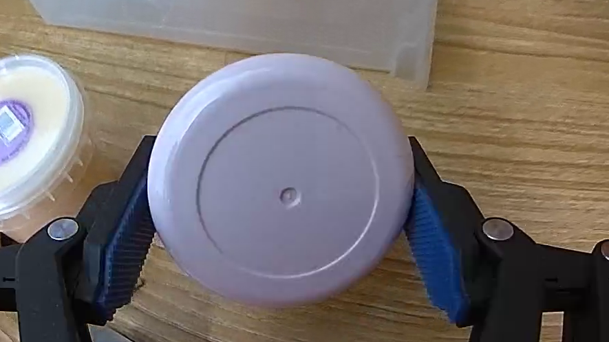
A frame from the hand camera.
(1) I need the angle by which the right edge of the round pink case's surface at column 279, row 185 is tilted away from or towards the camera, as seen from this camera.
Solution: away from the camera by 6 degrees
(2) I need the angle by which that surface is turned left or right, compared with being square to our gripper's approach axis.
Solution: right by 6 degrees
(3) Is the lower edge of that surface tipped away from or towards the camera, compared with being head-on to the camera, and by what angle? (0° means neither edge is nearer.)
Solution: away from the camera by 10 degrees
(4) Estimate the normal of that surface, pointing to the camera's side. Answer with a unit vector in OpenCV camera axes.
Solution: [0.16, 0.14, -0.98]
